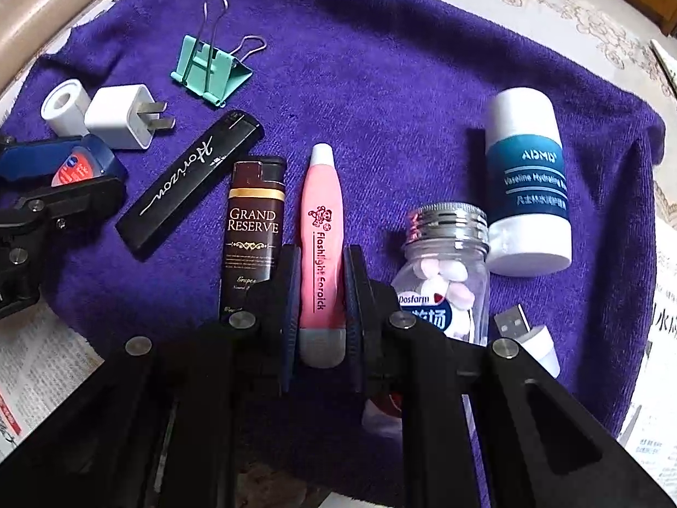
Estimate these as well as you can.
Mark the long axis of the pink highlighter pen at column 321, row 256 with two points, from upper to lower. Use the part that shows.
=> column 320, row 143 and column 321, row 368
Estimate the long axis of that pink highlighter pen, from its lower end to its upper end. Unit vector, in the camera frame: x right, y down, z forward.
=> x=-0.02, y=-0.97, z=0.25
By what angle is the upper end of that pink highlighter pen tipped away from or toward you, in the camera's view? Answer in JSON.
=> {"direction": "away", "degrees": 16}
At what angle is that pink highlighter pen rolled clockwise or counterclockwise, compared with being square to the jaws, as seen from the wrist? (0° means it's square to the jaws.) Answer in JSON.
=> {"direction": "none", "degrees": 0}
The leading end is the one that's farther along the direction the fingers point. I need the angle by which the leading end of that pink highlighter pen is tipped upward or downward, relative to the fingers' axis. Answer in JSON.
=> {"direction": "up", "degrees": 46}
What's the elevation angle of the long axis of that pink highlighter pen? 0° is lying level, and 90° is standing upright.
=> 0°
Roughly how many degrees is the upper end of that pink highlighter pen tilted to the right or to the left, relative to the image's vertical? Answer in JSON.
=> {"direction": "none", "degrees": 0}
